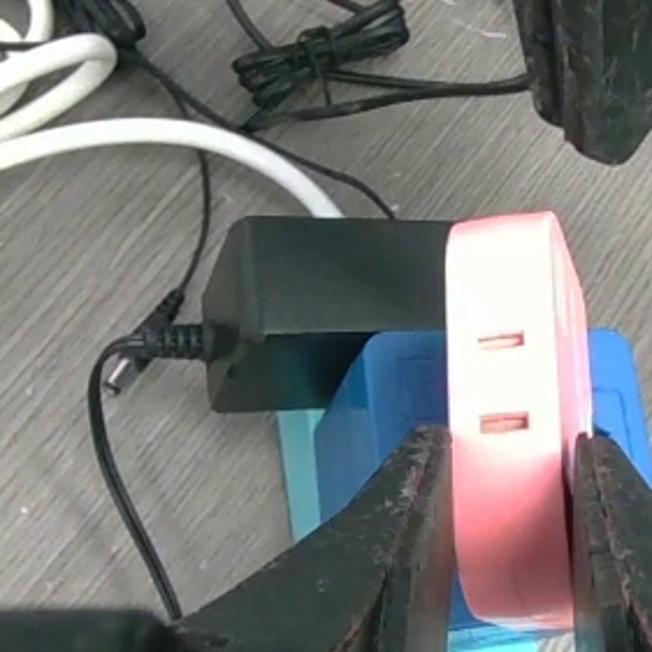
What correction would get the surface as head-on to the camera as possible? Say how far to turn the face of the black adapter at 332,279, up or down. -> Turn it down by 25°
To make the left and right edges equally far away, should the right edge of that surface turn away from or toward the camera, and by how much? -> Turn it toward the camera by 8°
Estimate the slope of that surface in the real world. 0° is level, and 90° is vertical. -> 6°
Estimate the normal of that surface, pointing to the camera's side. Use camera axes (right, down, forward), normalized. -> x=0.12, y=-0.38, z=-0.92
